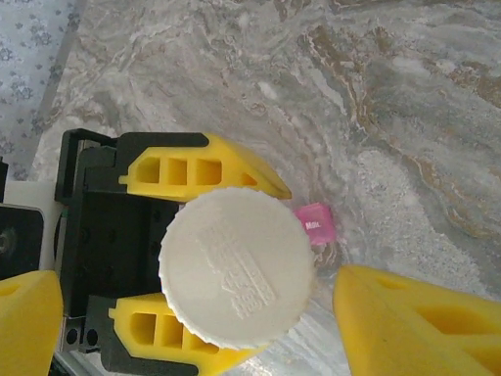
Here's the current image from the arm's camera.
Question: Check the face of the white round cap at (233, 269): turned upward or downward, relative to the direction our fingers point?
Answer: up

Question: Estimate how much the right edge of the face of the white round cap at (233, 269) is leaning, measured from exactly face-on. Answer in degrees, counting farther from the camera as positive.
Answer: -4

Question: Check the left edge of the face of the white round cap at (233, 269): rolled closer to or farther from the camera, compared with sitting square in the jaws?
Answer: farther

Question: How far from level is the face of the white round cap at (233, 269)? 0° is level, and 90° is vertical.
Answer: 25 degrees

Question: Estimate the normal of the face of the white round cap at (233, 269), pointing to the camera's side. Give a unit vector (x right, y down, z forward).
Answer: [-0.03, -0.13, -0.99]

